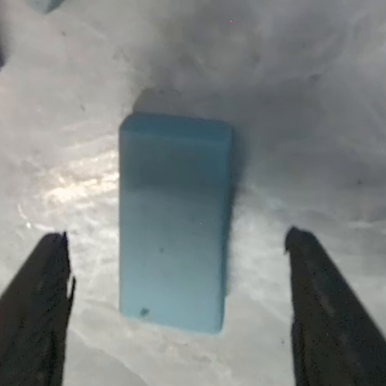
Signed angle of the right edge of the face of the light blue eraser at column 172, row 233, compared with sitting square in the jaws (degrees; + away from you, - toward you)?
-12

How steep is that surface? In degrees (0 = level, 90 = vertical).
1°

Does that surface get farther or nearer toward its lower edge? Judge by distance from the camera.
Farther

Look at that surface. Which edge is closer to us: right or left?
Right

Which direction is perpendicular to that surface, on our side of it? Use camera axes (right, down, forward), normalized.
[-0.19, 0.50, -0.84]

